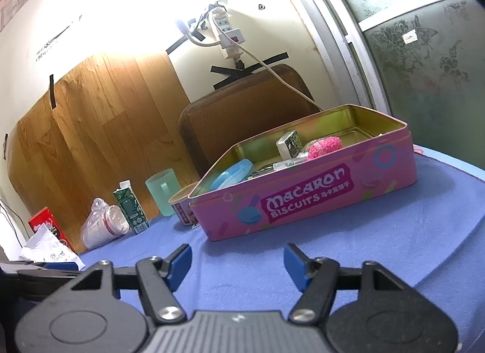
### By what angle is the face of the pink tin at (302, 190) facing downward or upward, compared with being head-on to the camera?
downward by 27 degrees

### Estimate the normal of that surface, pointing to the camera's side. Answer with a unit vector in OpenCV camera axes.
x=-0.18, y=0.40, z=-0.90

